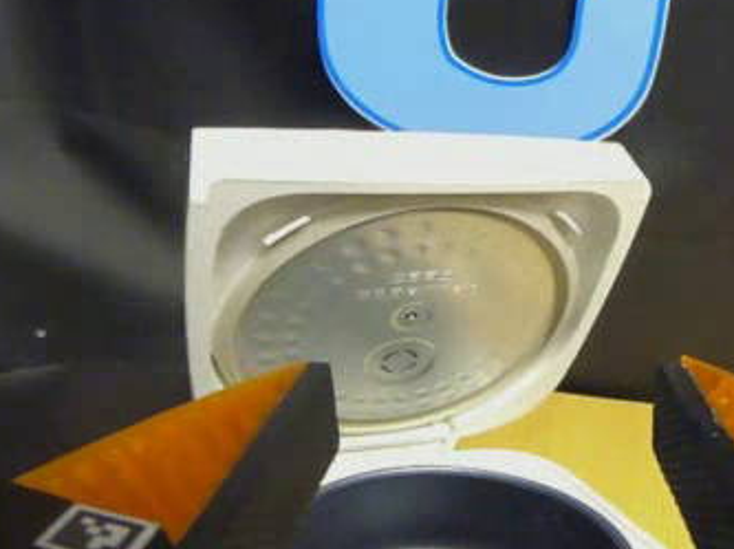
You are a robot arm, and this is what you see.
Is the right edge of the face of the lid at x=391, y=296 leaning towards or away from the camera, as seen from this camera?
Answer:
away
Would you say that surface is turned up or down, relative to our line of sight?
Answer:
down
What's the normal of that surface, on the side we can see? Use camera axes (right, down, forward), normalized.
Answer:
x=0.27, y=0.68, z=-0.68
